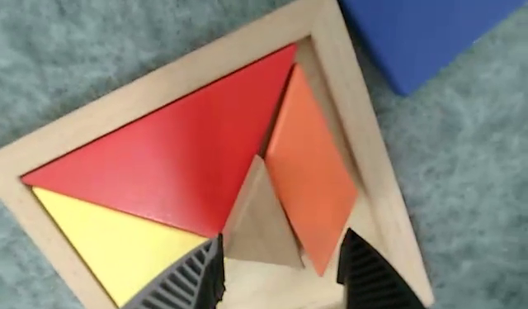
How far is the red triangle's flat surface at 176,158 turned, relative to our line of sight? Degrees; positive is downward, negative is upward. 19
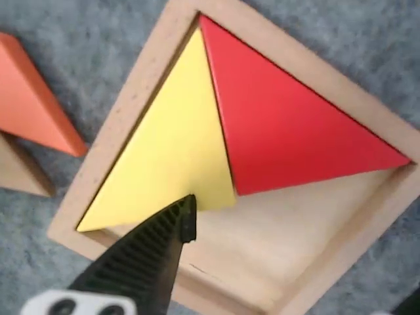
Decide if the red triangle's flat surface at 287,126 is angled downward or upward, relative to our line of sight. Downward
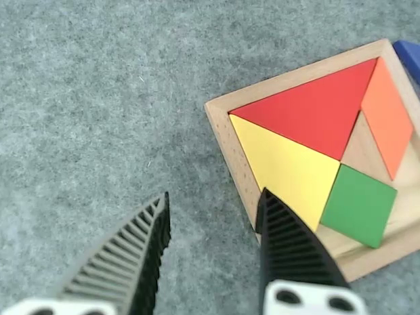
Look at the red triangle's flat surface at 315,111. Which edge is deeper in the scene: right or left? The right edge
